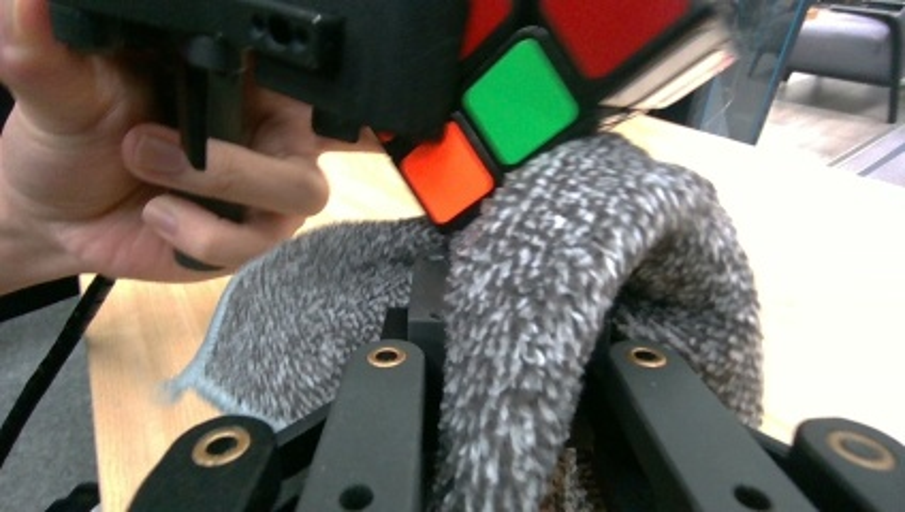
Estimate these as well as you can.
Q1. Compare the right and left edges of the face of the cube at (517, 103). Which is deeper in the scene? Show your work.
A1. Normal (right, down, forward): x=-0.42, y=0.47, z=-0.78
Result: Left

